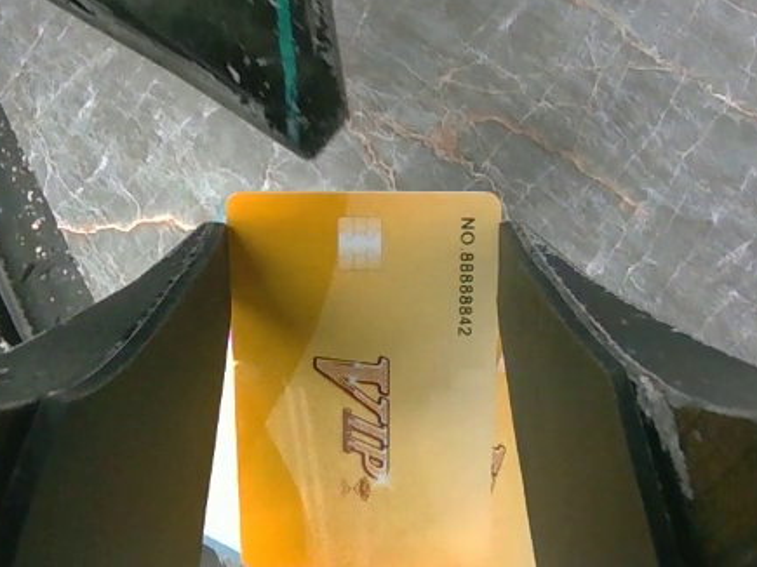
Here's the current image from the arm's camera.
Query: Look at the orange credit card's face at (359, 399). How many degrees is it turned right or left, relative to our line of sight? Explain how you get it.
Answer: Normal (right, down, forward): x=-0.02, y=0.27, z=-0.96
Result: Left by 3 degrees.
